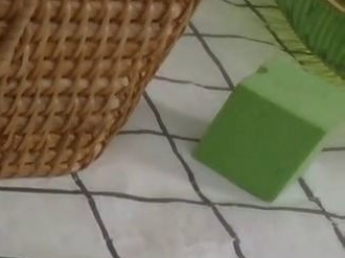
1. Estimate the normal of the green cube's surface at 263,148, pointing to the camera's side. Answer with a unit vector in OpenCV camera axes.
(-0.33, 0.30, -0.90)
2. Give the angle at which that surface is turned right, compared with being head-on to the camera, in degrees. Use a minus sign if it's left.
-16
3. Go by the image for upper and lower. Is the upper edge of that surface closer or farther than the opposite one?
closer
